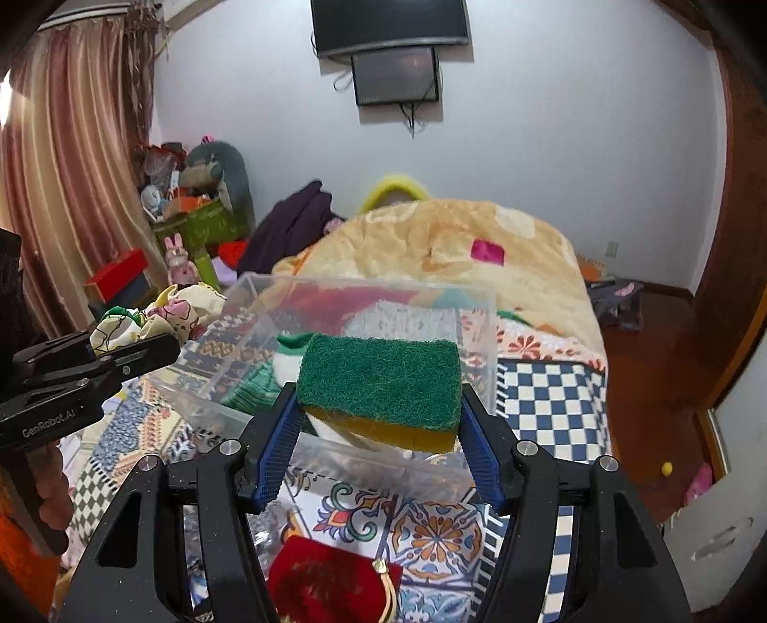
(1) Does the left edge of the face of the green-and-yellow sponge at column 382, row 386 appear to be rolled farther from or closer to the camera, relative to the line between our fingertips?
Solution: Farther
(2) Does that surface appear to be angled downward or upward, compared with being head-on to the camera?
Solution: Up
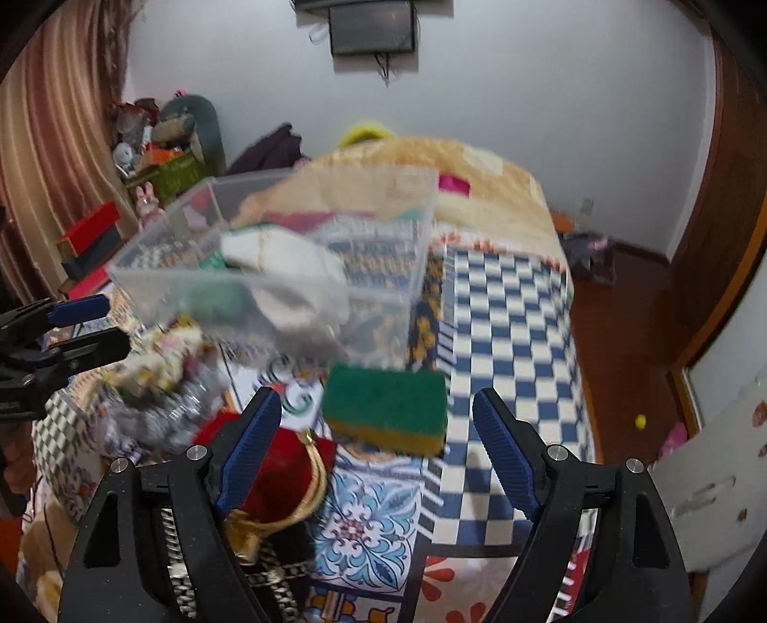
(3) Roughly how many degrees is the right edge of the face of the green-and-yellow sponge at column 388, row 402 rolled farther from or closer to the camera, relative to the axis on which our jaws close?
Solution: 4° closer
